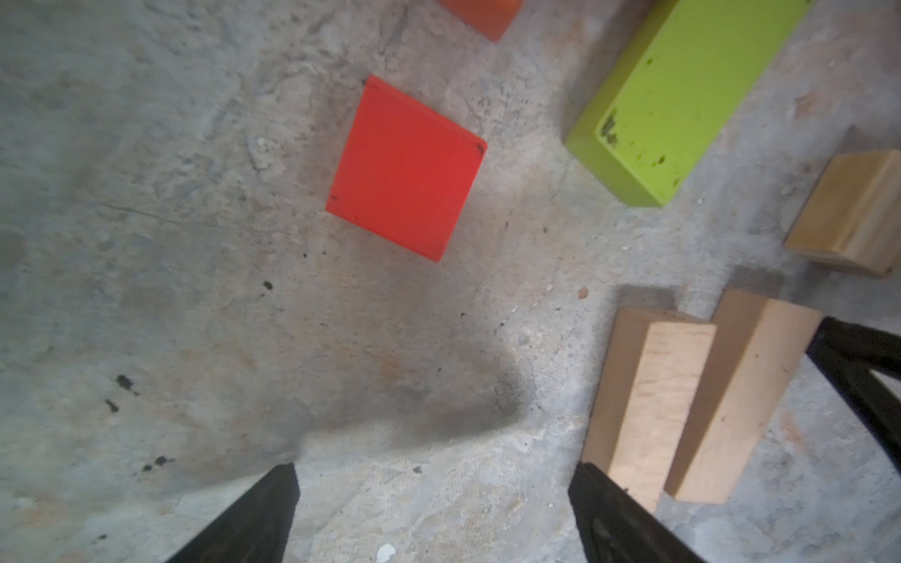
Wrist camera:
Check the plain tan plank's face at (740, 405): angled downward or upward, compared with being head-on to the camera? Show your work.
Normal (right, down, forward): x=0.18, y=0.22, z=-0.96
Result: Downward
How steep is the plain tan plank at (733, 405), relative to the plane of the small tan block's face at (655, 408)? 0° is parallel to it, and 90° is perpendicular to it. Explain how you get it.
Ends: upper (780, 299); lower (688, 506)
Axis, lower to upper (right, down, forward): x=0.21, y=-0.96, z=-0.16
Other normal: x=0.17, y=0.23, z=-0.96
Result: 2 degrees
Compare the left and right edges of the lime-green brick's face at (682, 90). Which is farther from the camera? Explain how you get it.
Normal (right, down, forward): x=0.19, y=0.22, z=-0.96
Result: The right edge
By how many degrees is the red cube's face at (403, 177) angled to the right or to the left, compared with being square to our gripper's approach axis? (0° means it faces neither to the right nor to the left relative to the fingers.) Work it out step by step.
Normal (right, down, forward): x=0.18, y=0.22, z=-0.96
Fingers: x=-0.06, y=-0.40, z=0.92
Result: To the right by 7 degrees
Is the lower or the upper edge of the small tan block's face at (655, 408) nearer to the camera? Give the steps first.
Normal (right, down, forward): x=0.17, y=0.23, z=-0.96
Result: The upper edge
